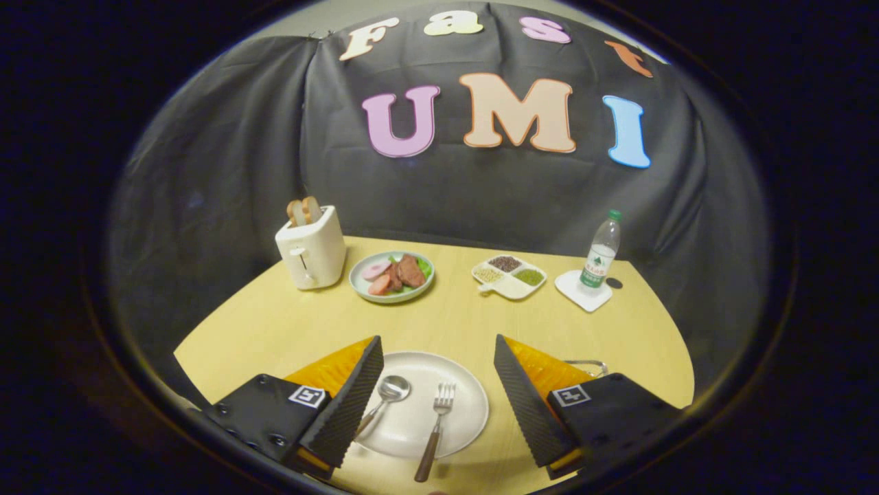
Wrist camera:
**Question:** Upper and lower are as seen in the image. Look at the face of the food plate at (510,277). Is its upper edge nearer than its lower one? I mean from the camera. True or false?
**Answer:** false

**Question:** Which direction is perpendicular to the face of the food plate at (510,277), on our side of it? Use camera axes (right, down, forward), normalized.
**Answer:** [-0.04, -0.88, -0.47]

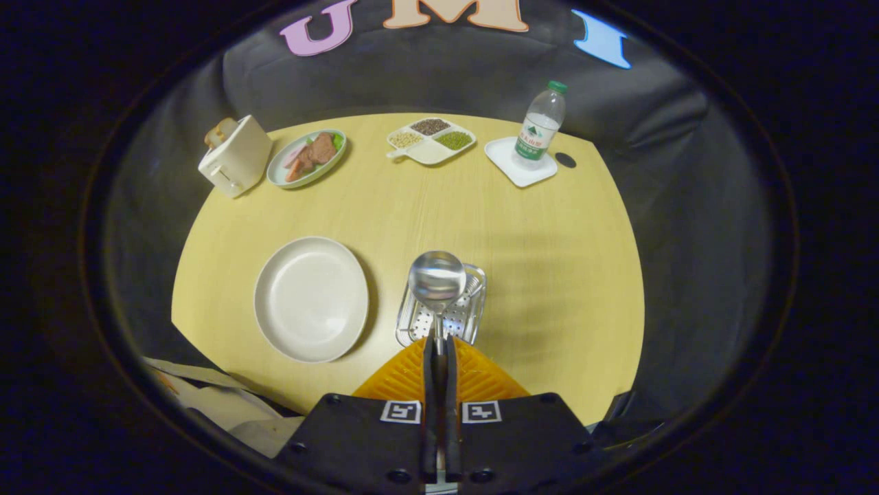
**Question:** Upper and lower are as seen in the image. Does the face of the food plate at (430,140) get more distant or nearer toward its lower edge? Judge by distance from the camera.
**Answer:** nearer

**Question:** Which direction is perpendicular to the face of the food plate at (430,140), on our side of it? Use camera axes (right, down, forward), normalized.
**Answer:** [-0.01, -0.38, -0.93]

